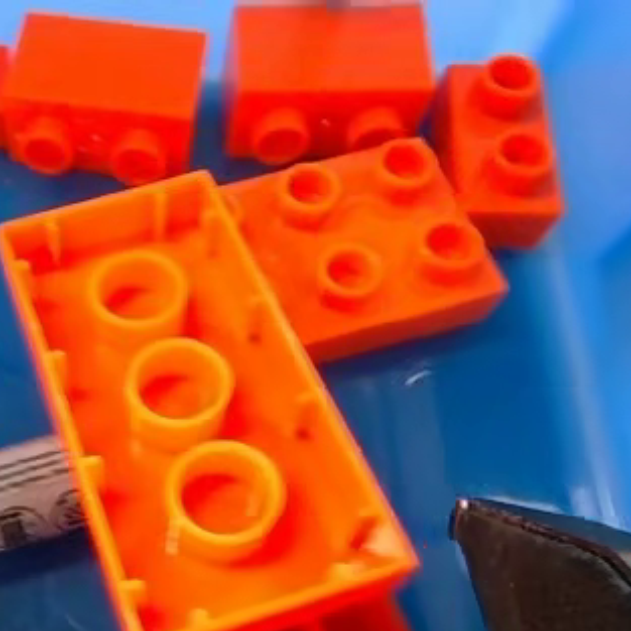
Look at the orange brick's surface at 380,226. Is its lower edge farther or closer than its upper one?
Closer
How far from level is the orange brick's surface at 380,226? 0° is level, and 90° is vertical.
3°
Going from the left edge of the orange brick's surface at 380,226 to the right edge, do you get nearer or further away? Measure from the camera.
Further away
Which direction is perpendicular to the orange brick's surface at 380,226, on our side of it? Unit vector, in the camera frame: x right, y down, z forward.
(0.23, -0.50, -0.83)
